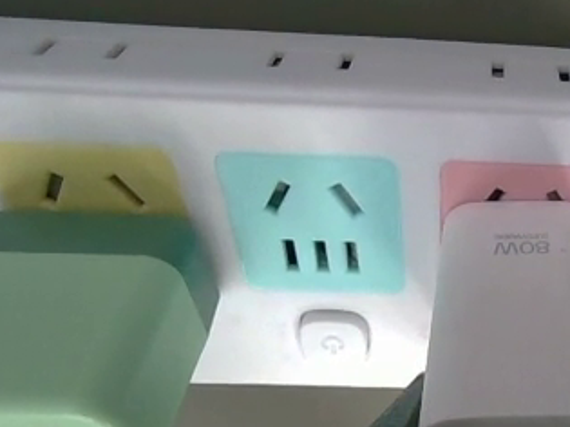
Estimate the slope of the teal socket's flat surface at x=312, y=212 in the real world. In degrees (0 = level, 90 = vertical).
3 degrees
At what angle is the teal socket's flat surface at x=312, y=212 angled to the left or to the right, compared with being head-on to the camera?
13 degrees left
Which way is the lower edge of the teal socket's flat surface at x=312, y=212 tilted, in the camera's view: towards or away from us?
away
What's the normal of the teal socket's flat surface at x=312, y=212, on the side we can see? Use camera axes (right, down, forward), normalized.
(-0.22, 0.54, -0.81)
